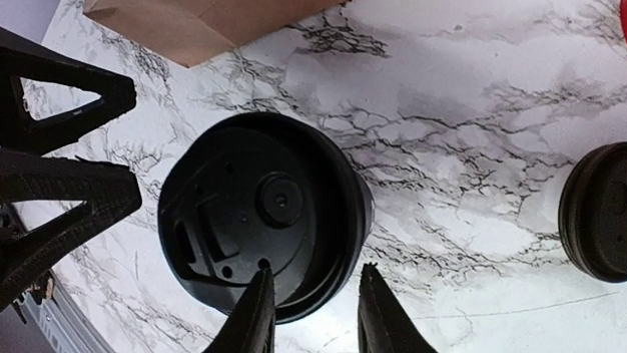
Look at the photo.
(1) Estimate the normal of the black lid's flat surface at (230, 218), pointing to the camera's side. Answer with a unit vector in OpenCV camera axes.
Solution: x=-0.38, y=-0.03, z=-0.93
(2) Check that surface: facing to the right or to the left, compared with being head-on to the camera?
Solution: left
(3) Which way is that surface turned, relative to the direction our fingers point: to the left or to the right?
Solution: left
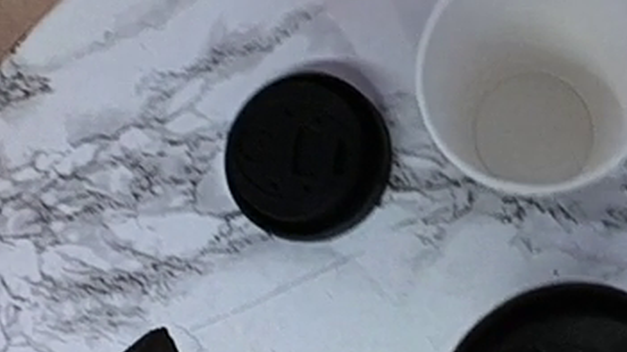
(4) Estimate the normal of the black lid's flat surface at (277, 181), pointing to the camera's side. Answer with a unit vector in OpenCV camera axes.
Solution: x=-0.33, y=-0.15, z=-0.93
